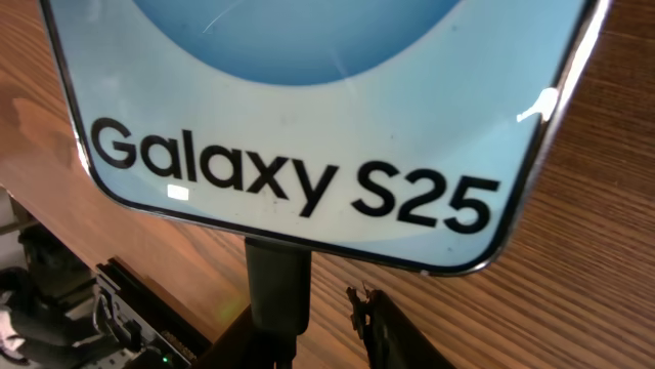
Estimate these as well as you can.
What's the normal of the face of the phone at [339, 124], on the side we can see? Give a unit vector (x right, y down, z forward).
(-0.20, 0.39, -0.90)
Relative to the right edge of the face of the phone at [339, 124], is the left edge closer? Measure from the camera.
no
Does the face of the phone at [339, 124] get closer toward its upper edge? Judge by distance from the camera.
yes
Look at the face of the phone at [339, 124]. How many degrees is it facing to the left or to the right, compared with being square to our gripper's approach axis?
left by 12 degrees
